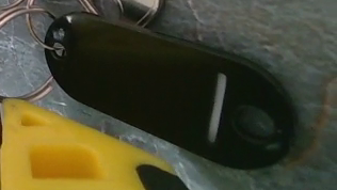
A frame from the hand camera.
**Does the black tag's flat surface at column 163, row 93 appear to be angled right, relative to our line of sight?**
no

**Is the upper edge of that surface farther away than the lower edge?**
no

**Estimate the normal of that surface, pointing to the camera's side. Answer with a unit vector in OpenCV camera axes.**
[-0.48, 0.37, -0.80]

